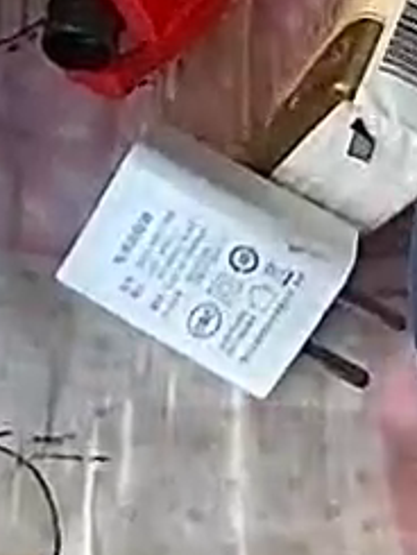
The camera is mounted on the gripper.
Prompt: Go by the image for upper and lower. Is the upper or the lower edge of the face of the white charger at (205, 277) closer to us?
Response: the upper edge

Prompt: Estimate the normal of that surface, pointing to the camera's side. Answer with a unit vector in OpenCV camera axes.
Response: x=-0.13, y=0.38, z=-0.91

